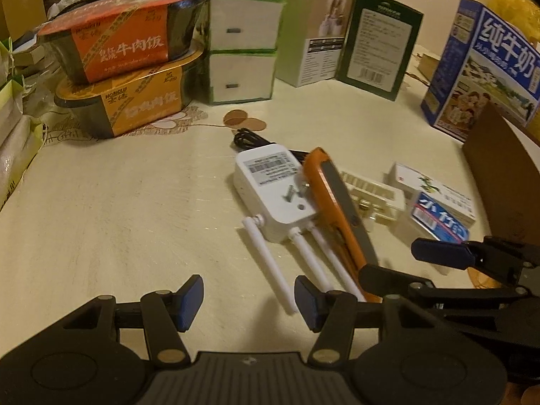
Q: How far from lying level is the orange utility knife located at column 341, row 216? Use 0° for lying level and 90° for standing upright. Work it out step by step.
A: Ends: upper column 310, row 151; lower column 368, row 284
Axis, lower to upper (right, down, forward): (-0.40, -0.90, 0.15)
Up: (0.13, -0.63, -0.77)
Result: 24°.
